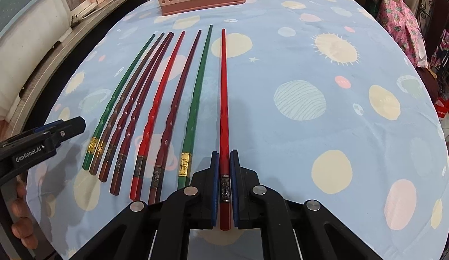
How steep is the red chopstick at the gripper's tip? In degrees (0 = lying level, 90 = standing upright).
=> 3 degrees
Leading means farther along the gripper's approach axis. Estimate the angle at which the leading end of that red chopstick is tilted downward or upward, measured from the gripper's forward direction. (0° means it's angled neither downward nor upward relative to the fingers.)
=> 39 degrees up
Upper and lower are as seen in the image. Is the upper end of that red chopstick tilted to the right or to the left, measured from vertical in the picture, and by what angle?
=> 1 degree left
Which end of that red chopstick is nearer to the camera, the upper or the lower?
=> Lower
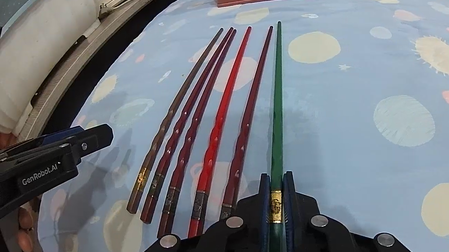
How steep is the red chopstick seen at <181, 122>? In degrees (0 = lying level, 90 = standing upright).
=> 0 degrees
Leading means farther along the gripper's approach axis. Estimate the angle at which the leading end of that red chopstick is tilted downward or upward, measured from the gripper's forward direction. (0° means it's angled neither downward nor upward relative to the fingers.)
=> 43 degrees up
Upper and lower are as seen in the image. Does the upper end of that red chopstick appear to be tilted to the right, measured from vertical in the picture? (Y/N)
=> Y
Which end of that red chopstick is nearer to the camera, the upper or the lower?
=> Lower
